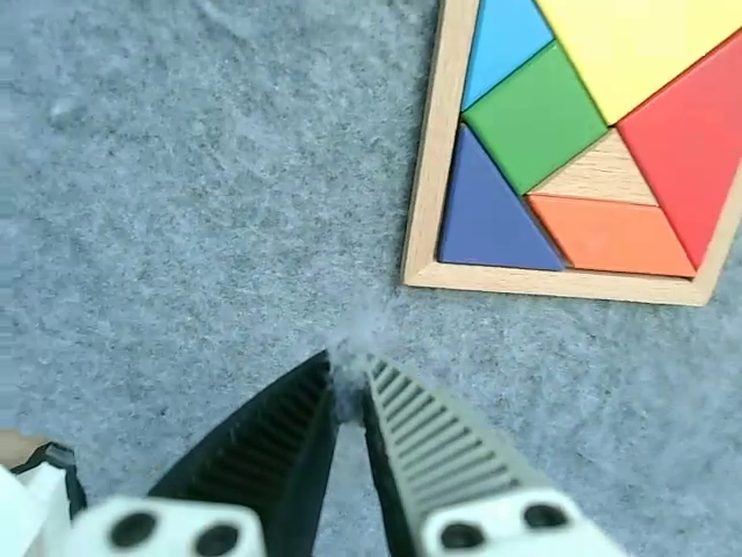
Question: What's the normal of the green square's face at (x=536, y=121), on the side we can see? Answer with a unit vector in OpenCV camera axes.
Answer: [0.08, 0.38, -0.92]

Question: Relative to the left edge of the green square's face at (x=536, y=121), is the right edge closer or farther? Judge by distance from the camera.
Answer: Farther

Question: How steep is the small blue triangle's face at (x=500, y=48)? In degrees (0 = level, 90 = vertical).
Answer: 2 deg

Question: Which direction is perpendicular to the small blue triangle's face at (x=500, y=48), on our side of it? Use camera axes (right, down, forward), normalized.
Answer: [0.05, 0.36, -0.93]

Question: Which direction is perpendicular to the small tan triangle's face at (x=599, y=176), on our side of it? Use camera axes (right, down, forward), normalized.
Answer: [0.08, 0.38, -0.92]

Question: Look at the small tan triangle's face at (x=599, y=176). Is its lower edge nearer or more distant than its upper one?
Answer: More distant

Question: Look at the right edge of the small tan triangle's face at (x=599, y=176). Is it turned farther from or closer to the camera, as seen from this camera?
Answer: Farther from the camera

